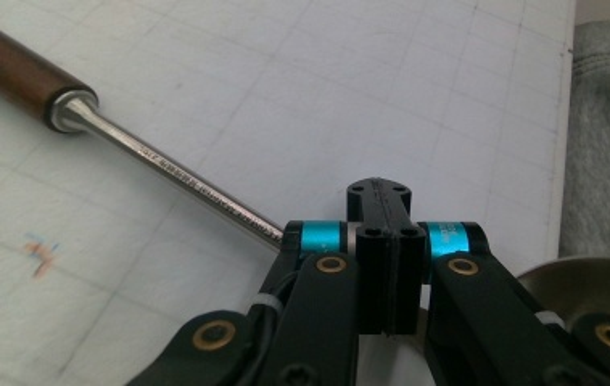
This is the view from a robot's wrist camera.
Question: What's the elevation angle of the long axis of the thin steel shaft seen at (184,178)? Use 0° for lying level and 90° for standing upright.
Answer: 1°

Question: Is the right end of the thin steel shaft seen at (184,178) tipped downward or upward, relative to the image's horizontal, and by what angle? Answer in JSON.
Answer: {"direction": "down", "degrees": 32}

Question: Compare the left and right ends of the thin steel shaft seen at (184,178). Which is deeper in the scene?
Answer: Left

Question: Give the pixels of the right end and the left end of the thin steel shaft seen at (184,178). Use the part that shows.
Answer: (283,240) and (57,99)

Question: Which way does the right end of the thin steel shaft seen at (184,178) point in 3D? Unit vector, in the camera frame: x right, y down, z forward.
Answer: (0.84, 0.51, -0.18)

